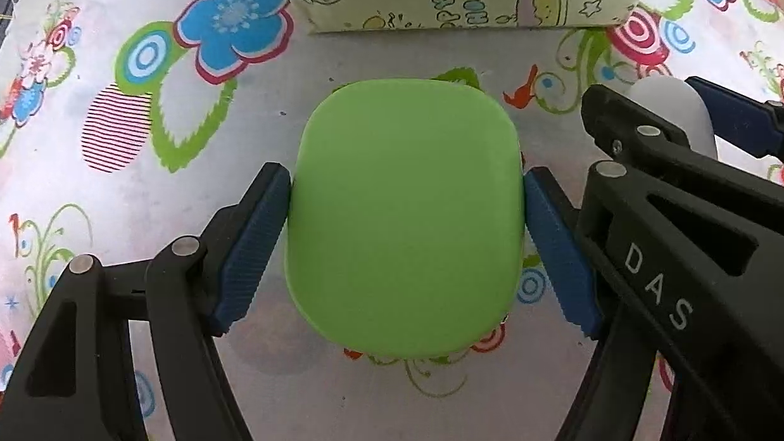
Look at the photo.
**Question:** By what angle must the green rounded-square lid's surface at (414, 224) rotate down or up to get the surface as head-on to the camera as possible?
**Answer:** turn it down by 6 degrees

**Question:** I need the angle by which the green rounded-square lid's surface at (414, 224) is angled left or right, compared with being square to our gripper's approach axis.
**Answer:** left by 7 degrees

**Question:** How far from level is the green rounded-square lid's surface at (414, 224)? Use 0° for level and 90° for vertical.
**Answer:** 6 degrees

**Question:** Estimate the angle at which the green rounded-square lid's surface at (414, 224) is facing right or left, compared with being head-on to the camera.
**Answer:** left by 3 degrees

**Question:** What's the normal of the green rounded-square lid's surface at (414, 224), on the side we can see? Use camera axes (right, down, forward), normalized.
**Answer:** (-0.10, -0.12, -0.99)

